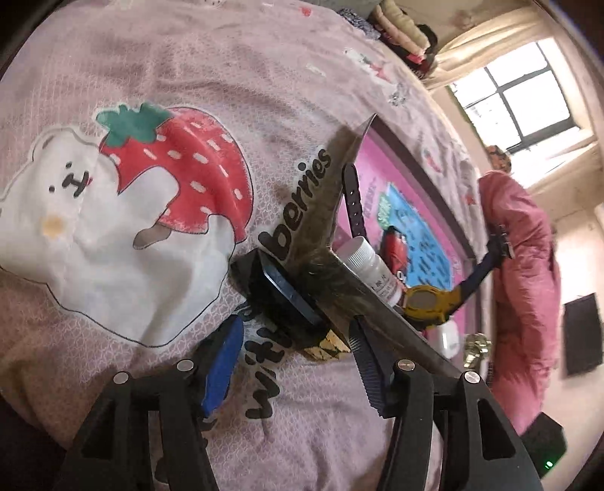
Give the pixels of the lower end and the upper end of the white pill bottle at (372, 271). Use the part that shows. (399, 300) and (345, 242)
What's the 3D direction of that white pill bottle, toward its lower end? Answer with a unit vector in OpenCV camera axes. x=0.72, y=0.68, z=0.17
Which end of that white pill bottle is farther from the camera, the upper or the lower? Lower
